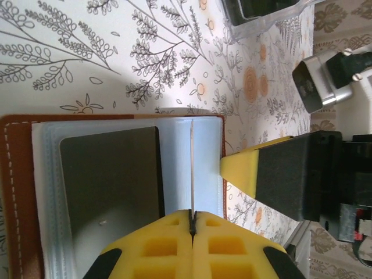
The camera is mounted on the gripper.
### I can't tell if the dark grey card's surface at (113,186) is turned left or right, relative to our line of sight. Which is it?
Right.

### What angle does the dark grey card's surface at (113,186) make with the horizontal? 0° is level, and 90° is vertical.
1°.

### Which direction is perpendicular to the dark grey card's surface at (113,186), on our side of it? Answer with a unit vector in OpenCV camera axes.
x=0.79, y=0.02, z=-0.61

